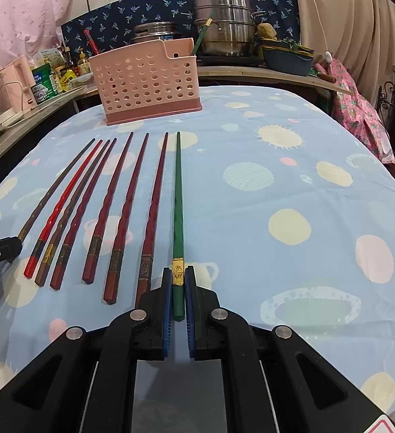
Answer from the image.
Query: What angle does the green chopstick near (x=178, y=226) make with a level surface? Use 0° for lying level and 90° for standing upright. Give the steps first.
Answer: Ends: upper (x=178, y=131); lower (x=178, y=321)
Axis, lower to upper (right, down, forward): (-0.06, -0.72, 0.69)
Up: (-0.07, -0.68, -0.73)
Result: 1°
